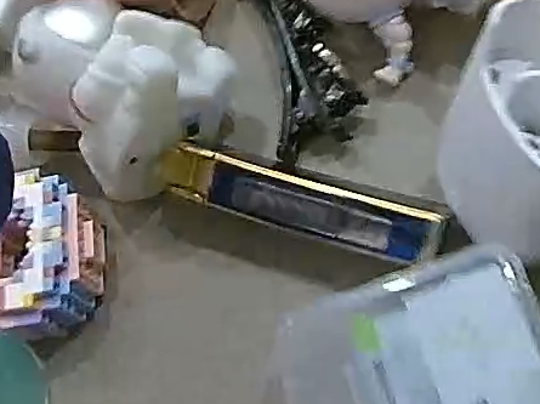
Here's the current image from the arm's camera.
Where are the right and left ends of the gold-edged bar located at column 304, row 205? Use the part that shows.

column 444, row 243 and column 166, row 161

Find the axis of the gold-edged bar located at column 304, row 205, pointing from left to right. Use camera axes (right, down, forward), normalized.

(0.87, 0.28, -0.41)

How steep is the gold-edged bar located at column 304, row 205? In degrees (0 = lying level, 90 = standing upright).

2°

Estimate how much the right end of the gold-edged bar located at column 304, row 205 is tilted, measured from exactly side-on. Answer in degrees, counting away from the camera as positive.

-22

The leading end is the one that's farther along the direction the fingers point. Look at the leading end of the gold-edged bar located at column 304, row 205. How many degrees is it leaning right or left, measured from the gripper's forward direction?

64° left

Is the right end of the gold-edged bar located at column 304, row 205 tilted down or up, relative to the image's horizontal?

Down

